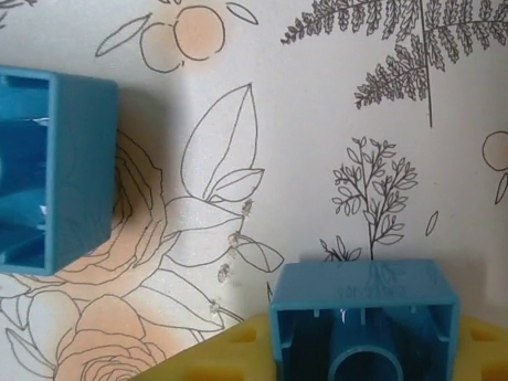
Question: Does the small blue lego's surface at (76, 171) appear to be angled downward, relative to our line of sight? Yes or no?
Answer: yes

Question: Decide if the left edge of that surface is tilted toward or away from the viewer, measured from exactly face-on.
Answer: toward the viewer

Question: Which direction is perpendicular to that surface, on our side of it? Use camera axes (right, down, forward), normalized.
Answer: x=0.98, y=0.12, z=-0.19

